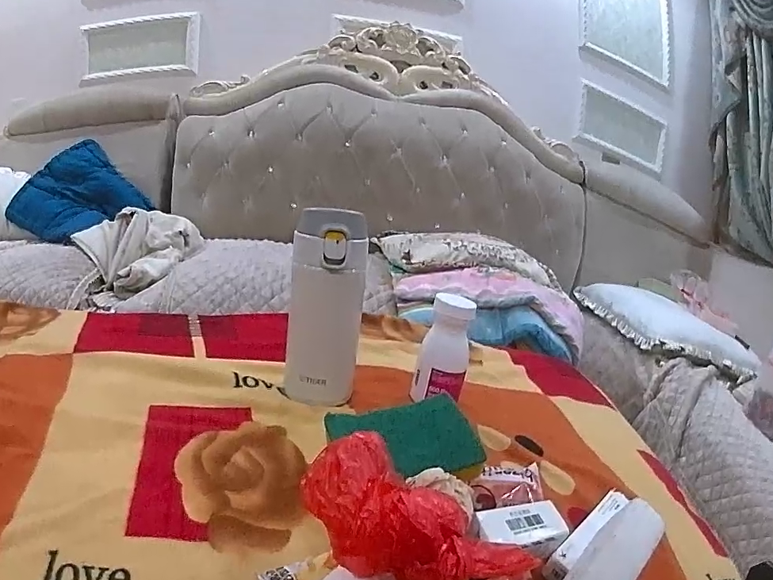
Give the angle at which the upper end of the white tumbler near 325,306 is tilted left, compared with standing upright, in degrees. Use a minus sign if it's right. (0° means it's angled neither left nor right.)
3
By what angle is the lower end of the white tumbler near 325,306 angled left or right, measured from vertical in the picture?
4 degrees left.
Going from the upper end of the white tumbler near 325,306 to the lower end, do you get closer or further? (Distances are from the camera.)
Further.
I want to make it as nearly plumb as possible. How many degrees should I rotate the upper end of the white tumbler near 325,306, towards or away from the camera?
Turn it 1 degree away from the camera.
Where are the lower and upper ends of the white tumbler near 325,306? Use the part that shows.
317,405 and 331,208
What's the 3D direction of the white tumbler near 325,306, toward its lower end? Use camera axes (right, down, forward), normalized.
(-0.13, 0.95, 0.28)
